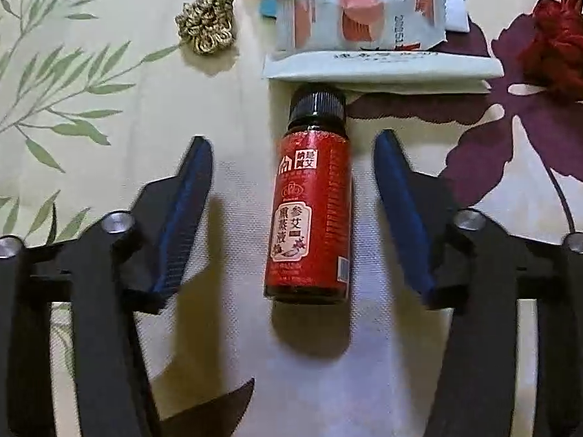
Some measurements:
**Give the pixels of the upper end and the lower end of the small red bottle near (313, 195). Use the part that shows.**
(322, 85) and (302, 303)

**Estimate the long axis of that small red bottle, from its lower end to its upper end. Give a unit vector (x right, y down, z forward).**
[0.11, -0.94, 0.33]

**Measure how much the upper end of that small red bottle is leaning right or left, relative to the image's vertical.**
right by 5°

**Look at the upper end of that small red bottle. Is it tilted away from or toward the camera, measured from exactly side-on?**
away

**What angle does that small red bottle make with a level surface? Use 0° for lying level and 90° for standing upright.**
5°

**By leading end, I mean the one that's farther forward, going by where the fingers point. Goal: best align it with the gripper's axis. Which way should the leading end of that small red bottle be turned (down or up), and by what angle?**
turn it down by 30°

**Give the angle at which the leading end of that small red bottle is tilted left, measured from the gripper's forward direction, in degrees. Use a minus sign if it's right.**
-8

